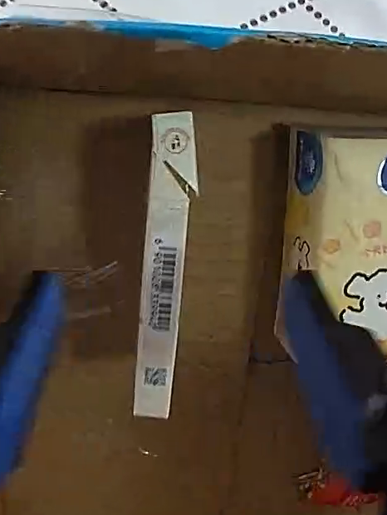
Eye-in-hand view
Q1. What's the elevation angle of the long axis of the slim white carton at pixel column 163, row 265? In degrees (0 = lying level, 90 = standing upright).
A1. 1°

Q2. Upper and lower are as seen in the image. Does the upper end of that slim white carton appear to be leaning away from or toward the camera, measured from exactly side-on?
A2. toward

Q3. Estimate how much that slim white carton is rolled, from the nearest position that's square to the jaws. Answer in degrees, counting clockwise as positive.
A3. 4

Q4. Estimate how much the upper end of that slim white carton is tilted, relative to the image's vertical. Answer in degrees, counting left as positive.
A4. -4

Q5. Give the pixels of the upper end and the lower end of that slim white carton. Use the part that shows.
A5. column 175, row 110 and column 151, row 418

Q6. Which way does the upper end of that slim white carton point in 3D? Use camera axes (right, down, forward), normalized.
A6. x=0.08, y=-0.95, z=-0.30

